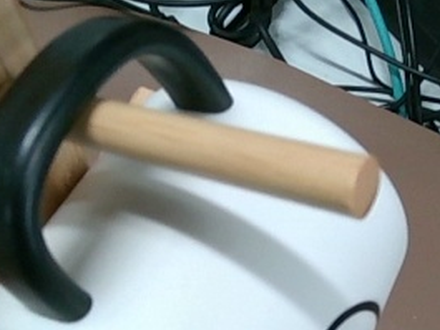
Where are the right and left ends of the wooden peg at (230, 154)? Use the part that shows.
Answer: (377, 191) and (75, 116)
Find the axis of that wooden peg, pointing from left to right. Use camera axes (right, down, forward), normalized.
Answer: (0.77, 0.20, -0.61)
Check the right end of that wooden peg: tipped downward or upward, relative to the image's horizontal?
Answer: Downward.
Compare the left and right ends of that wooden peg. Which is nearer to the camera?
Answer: The right end.
